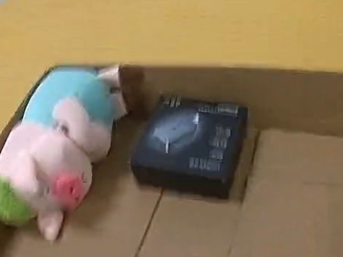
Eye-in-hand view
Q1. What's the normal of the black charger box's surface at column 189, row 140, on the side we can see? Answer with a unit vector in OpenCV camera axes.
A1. (-0.20, -0.64, -0.74)

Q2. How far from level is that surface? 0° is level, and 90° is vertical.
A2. 3 deg

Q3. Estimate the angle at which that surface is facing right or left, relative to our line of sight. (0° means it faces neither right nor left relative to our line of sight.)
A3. left by 12 deg

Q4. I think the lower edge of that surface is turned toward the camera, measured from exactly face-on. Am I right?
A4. yep

